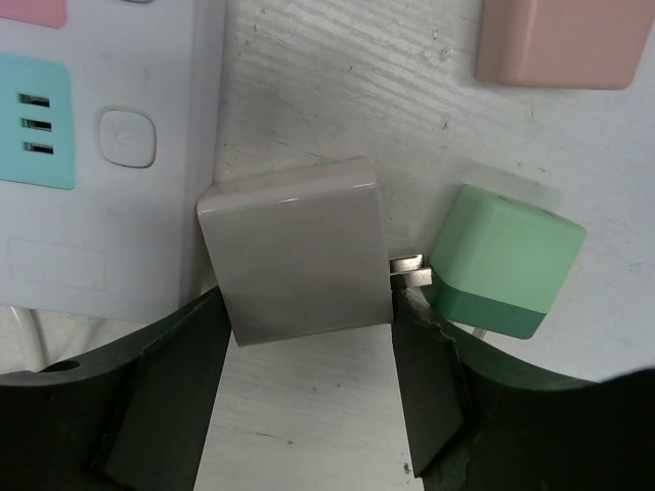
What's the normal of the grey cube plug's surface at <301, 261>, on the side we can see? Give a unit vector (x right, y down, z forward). x=0.04, y=0.34, z=-0.94
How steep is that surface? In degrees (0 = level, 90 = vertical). 1 degree
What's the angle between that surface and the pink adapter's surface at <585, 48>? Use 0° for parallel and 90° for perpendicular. 7 degrees
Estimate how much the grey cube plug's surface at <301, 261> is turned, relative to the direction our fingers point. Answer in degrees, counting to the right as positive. 3
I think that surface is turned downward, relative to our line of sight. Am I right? yes
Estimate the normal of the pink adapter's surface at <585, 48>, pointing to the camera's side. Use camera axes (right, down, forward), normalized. x=-0.01, y=0.44, z=-0.90
